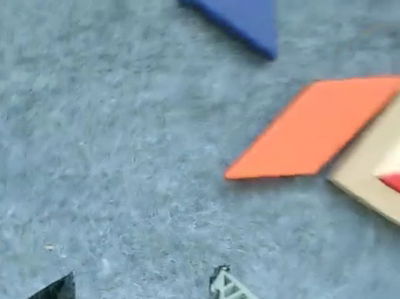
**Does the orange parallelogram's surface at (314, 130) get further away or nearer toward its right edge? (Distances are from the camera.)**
Further away

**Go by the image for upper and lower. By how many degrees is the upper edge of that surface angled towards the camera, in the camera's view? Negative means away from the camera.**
-1

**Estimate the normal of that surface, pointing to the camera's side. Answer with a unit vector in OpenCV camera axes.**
(0.11, 0.01, -0.99)

